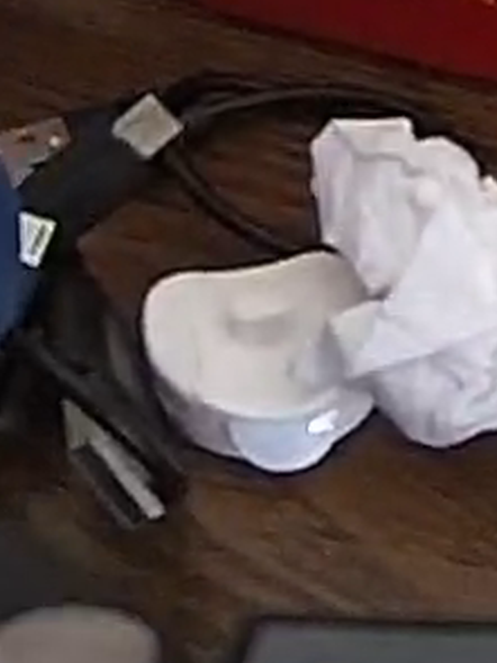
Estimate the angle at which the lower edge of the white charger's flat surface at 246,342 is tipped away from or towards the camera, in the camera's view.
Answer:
Towards by 36 deg
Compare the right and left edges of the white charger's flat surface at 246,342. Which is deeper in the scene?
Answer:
Left
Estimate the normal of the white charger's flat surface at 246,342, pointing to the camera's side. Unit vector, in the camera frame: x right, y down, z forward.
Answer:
(-0.18, -0.58, -0.80)
